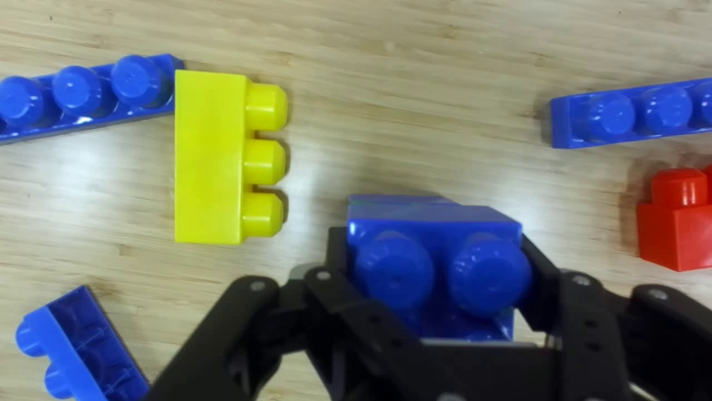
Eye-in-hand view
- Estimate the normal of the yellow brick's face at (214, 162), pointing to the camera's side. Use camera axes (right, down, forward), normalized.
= (0.04, 0.15, -0.99)
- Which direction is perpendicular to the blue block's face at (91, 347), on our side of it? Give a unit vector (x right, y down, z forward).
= (0.90, -0.41, -0.18)
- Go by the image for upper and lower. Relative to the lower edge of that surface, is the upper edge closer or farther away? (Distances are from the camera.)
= farther away
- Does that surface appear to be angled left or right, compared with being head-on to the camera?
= right
